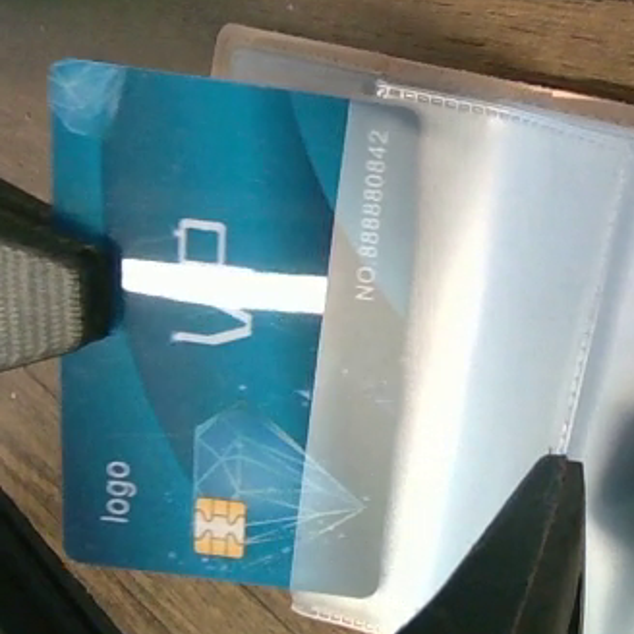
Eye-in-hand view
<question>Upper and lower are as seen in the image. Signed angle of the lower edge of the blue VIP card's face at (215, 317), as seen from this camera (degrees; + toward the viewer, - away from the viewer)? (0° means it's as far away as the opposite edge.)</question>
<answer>-20</answer>
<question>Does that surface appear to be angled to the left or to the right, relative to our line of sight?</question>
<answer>Left</answer>
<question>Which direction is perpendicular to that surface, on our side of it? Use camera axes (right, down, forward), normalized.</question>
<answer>x=-0.35, y=0.31, z=-0.88</answer>
